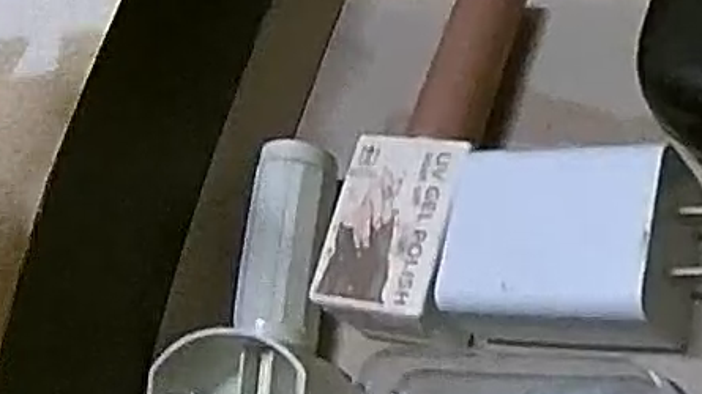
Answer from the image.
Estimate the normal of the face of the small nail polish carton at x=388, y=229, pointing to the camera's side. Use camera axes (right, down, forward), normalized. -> [-0.57, -0.40, -0.72]
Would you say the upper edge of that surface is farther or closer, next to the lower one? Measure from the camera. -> farther
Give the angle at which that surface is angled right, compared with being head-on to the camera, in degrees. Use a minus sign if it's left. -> -36
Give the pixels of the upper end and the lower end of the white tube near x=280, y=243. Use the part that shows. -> x=297, y=140 and x=268, y=348
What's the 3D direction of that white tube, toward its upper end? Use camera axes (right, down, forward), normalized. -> [0.15, -0.92, 0.36]
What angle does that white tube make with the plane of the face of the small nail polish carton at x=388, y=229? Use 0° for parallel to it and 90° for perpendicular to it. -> 1°
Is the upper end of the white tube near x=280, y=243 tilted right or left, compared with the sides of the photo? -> right
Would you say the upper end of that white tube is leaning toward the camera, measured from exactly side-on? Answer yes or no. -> no
